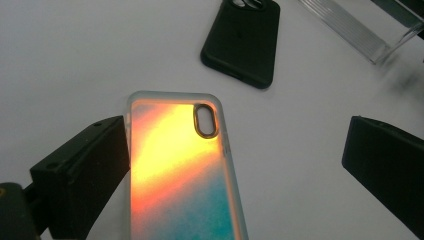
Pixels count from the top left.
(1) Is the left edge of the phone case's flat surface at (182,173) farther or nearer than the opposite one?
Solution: Nearer
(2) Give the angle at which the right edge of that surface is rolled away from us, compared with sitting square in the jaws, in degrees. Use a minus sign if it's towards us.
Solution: 18
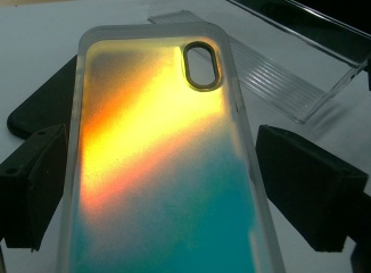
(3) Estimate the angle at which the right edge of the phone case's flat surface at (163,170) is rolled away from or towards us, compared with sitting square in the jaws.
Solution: Towards us by 3°
